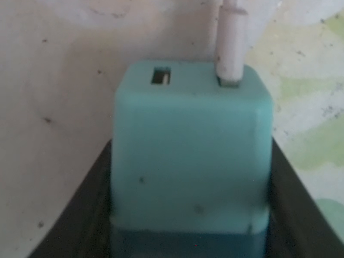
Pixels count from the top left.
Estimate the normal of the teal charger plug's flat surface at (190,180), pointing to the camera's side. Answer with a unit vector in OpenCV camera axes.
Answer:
(-0.04, 0.47, -0.88)
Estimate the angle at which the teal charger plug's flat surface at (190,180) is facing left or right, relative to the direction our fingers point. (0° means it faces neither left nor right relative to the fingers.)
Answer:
0°
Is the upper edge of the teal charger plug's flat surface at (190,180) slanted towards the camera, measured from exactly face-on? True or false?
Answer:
true
